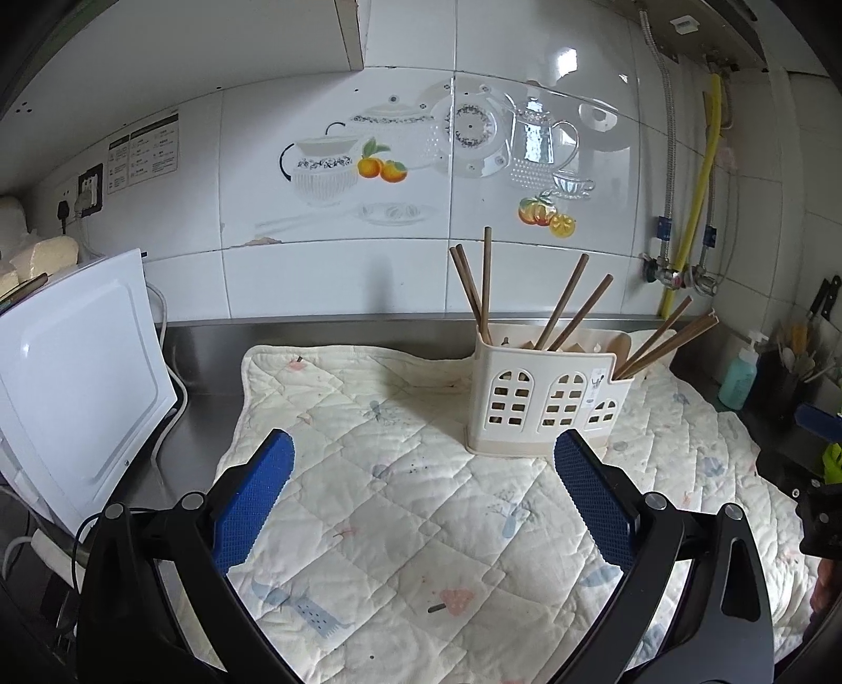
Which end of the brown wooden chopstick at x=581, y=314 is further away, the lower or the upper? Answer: Lower
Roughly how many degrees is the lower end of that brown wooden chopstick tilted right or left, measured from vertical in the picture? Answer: 39 degrees left
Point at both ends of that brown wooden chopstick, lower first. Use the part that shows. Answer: x=550, y=351 and x=611, y=275
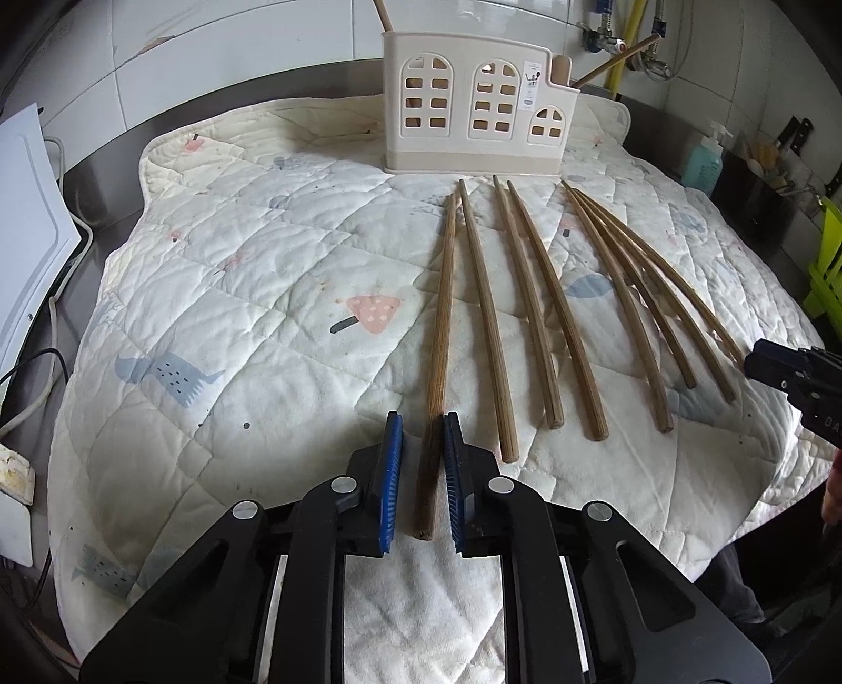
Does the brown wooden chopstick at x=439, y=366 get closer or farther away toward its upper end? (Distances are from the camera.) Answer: Farther away
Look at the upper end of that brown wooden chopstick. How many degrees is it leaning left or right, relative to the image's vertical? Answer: 5 degrees right
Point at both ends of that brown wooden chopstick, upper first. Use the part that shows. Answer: x=452, y=191 and x=421, y=539
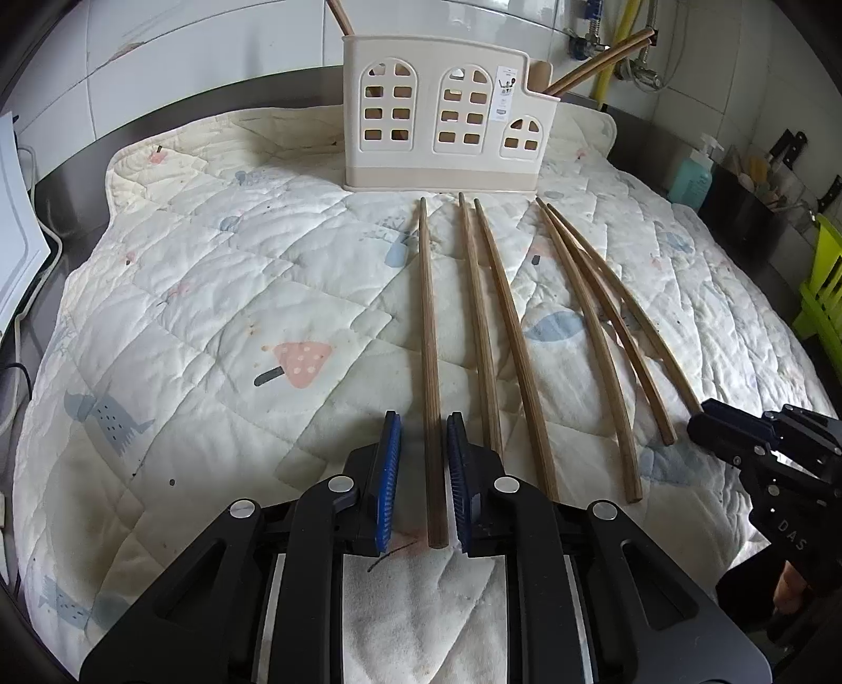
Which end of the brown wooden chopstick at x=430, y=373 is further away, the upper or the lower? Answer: Upper
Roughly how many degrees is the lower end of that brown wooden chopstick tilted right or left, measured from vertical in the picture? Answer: 2 degrees right
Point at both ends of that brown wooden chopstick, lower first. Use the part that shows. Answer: x=437, y=548 and x=422, y=198
